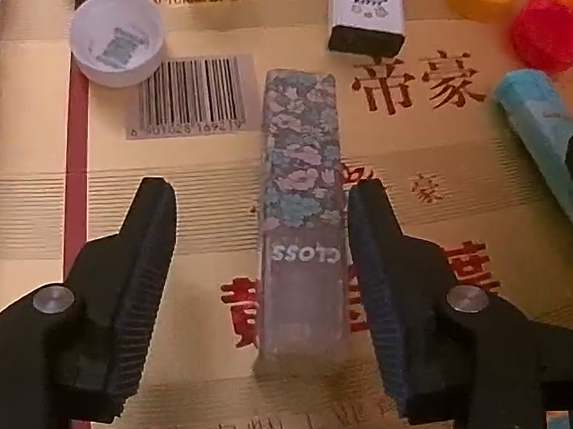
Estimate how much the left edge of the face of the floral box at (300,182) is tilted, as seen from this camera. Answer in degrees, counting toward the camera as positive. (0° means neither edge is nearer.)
9
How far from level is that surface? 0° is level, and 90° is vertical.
8°.
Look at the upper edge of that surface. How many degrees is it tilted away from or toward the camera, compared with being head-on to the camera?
Away by 30°.
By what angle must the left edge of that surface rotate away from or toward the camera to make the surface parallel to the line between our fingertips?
Turn it away from the camera by 4°.
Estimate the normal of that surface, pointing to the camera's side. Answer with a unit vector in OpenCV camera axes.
x=0.11, y=-0.44, z=-0.89
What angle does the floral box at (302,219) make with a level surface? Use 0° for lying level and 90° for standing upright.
7°.
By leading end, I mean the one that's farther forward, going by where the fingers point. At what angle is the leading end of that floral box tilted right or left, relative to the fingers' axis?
Right by 1°.
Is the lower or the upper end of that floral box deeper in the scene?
Upper.
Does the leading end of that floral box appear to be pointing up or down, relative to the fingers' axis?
Up.
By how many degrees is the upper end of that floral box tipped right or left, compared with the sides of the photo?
Left by 2°.
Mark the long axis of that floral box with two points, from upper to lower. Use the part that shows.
(297,68) and (305,368)
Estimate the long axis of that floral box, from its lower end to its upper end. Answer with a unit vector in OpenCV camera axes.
x=-0.01, y=-0.91, z=0.42
